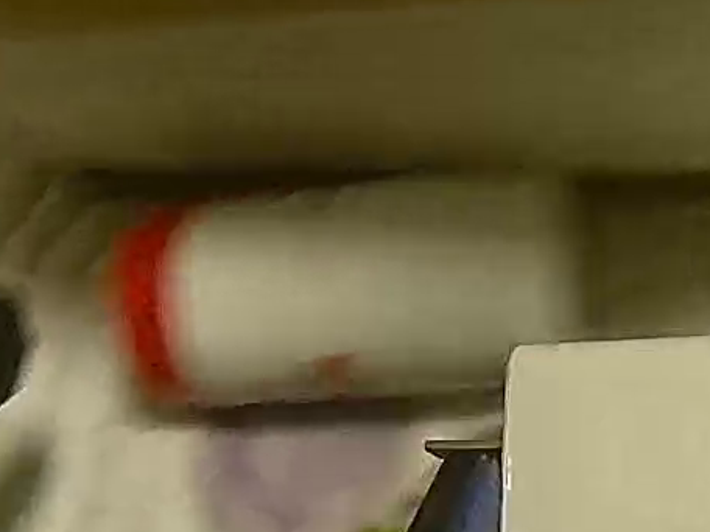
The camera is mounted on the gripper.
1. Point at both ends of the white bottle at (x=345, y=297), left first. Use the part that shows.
(x=115, y=325) and (x=577, y=267)
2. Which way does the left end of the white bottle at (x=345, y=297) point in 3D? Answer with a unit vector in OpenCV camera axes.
(-0.94, 0.12, 0.31)
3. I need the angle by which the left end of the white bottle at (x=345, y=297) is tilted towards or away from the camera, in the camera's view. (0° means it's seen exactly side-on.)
Away from the camera by 20 deg.
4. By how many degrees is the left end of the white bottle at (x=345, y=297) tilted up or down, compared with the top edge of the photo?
Down by 7 deg.
